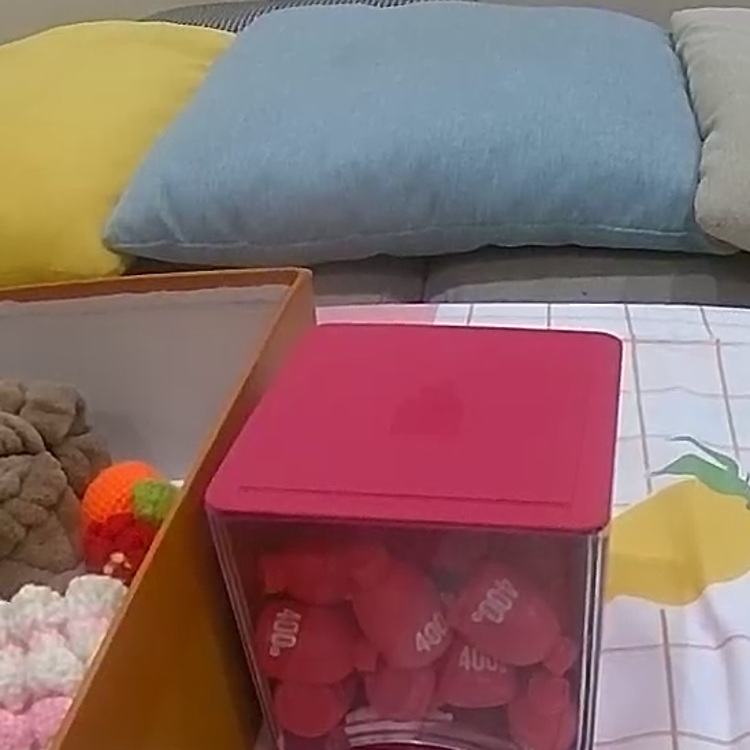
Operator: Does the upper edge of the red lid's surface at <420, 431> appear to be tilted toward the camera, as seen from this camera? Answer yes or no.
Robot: No.
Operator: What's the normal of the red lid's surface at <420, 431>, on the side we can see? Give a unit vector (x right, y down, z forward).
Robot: (-0.09, -0.86, -0.50)
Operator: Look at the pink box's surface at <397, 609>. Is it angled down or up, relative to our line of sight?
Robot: Down.
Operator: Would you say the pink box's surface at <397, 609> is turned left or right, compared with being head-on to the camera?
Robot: Left.
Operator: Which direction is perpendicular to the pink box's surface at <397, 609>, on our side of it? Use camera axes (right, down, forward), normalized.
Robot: (-0.23, 0.42, -0.88)
